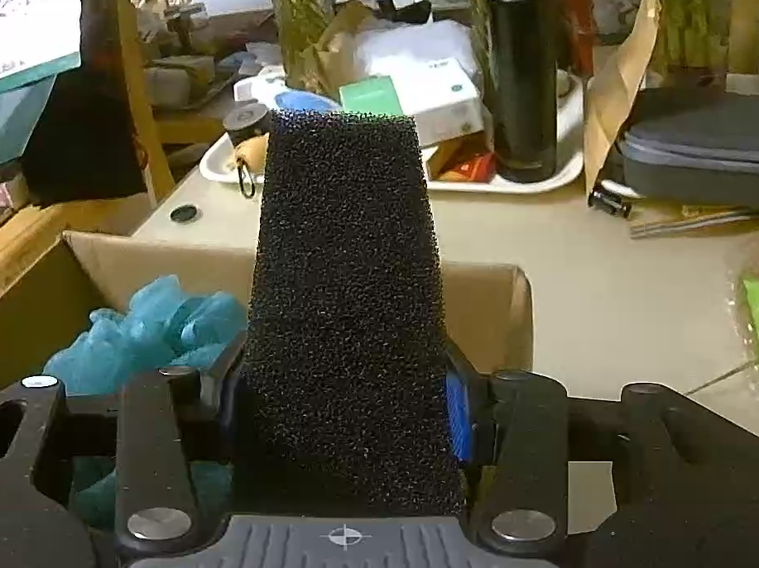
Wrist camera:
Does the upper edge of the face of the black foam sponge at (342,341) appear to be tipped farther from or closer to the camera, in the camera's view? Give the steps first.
Normal (right, down, forward): x=0.03, y=-0.64, z=-0.77
Result: Farther from the camera

